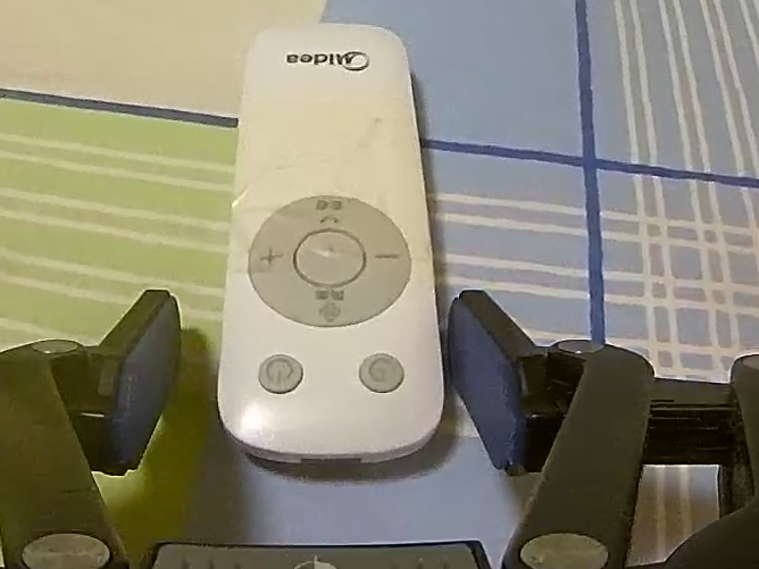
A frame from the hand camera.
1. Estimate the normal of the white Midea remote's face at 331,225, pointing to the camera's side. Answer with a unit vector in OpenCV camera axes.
x=0.07, y=-0.55, z=-0.84
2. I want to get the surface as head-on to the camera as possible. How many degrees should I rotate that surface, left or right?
turn it 2 degrees left
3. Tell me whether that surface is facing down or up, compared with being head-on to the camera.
up
